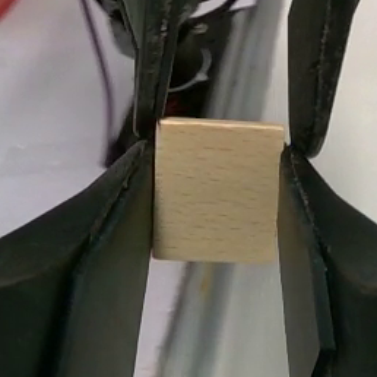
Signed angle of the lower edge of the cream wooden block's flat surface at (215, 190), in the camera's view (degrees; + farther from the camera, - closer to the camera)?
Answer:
16
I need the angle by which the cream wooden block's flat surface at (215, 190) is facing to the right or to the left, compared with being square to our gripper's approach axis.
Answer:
Right by 3 deg
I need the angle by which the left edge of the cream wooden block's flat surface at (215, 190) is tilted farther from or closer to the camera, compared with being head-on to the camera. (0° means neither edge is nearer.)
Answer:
Farther by 1 deg
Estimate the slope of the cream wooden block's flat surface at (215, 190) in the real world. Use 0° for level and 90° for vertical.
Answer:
55 deg
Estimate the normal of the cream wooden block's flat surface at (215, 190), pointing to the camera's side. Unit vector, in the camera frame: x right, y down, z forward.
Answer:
(-0.06, 0.27, -0.96)
